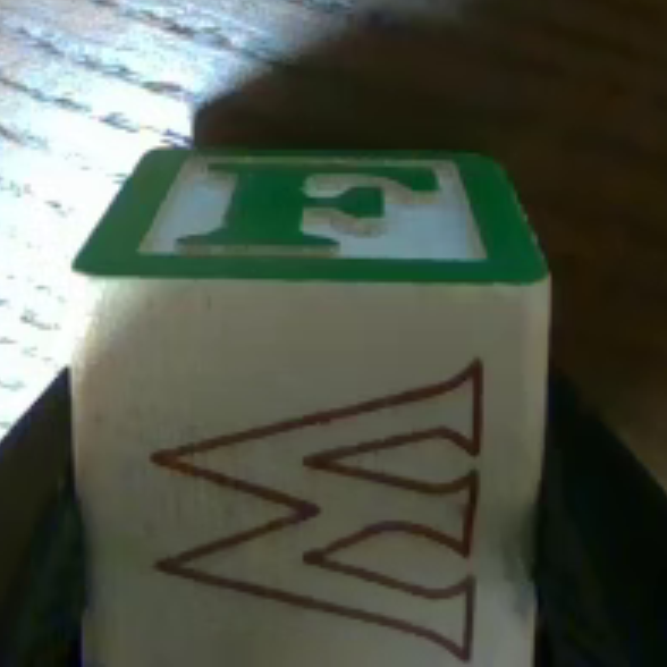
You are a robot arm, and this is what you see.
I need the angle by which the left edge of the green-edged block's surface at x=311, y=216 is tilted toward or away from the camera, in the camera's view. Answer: 0 deg
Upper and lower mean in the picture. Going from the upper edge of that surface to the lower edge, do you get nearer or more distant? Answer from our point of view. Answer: nearer
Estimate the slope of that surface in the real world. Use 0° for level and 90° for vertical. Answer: 86 deg
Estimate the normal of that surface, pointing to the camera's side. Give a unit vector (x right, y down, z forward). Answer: (0.01, -0.89, -0.46)
